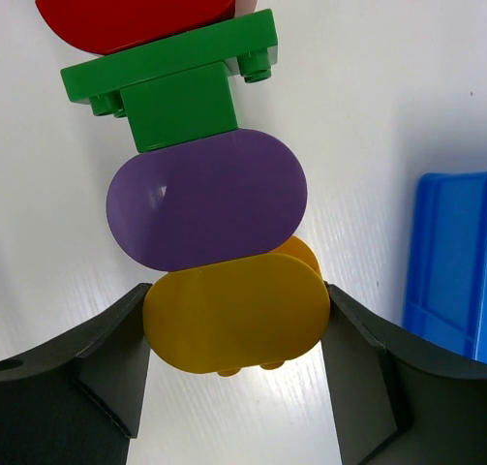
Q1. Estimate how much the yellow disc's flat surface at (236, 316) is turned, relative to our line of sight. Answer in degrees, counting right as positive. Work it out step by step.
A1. Normal (right, down, forward): [-0.06, 0.23, -0.97]
Result: -5

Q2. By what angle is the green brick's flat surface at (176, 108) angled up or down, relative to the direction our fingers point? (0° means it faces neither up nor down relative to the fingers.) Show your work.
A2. Normal (right, down, forward): [-0.08, 0.23, -0.97]
Fingers: [-0.01, -0.75, 0.67]
Result: 35° up

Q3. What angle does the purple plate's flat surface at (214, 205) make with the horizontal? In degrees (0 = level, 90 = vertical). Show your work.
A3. Normal (right, down, forward): [-0.07, 0.24, -0.97]
Up: [0.04, 0.10, -0.99]
Result: 10°

